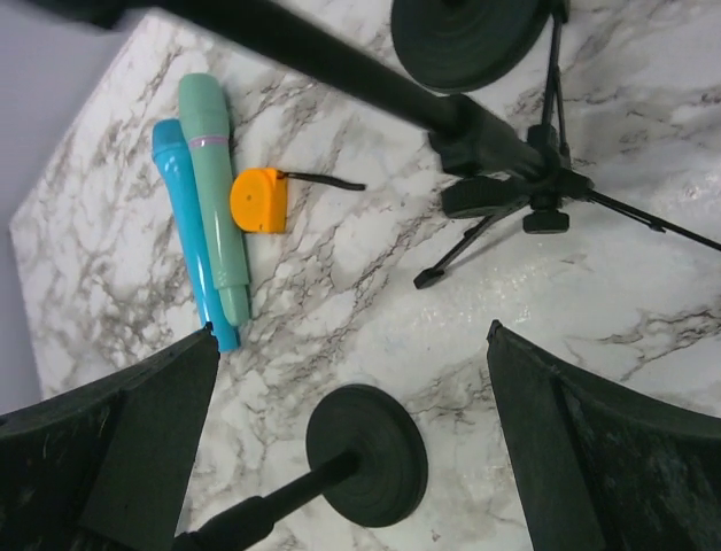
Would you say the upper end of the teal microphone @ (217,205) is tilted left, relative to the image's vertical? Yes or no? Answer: yes
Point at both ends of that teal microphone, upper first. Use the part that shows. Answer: (196,73) and (237,325)
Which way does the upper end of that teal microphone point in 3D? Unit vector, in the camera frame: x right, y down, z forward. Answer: (-0.17, -0.99, 0.01)
